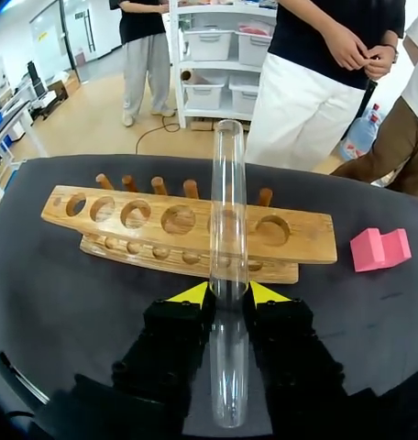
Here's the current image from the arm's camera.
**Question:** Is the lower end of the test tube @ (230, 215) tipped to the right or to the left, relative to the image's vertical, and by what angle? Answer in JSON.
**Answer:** {"direction": "left", "degrees": 1}

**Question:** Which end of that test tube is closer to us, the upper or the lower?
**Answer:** Lower.

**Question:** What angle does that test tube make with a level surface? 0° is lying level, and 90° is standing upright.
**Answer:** 12 deg.

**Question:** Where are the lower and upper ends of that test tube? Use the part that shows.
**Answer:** (228, 310) and (233, 120)

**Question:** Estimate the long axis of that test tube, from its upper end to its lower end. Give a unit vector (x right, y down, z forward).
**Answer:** [-0.06, 0.96, -0.27]

